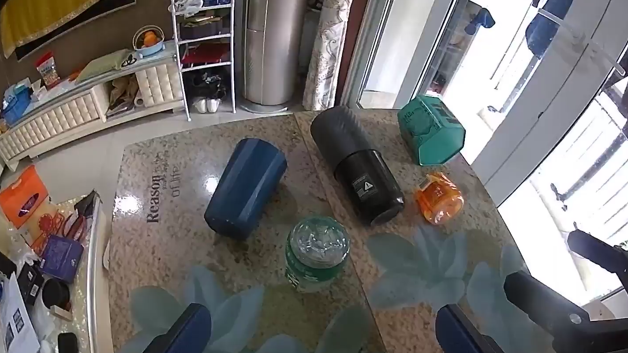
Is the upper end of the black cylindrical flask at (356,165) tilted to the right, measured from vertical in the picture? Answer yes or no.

No

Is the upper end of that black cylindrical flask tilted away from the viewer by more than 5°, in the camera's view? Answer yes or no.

Yes

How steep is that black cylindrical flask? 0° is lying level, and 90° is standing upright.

5°

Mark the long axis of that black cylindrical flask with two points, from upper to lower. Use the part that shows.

(322,111) and (389,221)

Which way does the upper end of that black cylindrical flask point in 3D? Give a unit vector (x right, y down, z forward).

(-0.39, -0.78, 0.49)

